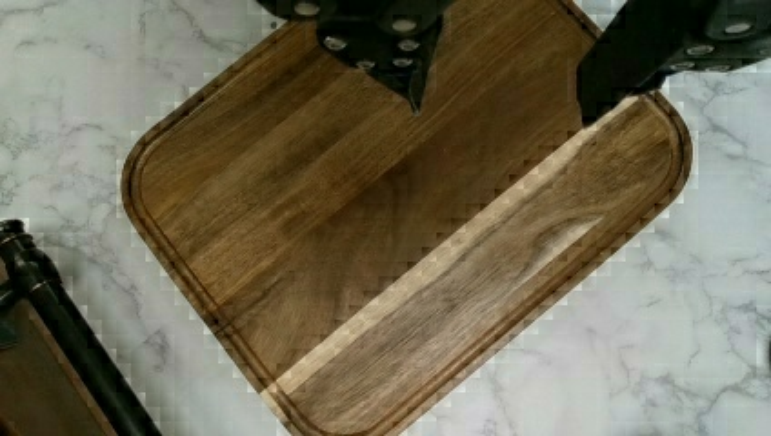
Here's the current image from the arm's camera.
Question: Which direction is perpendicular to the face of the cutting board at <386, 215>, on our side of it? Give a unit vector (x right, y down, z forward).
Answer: [-0.05, -0.14, -0.99]

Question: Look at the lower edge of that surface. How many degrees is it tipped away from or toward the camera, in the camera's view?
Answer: toward the camera by 8 degrees

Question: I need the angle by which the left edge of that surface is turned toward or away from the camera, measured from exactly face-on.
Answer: away from the camera by 3 degrees

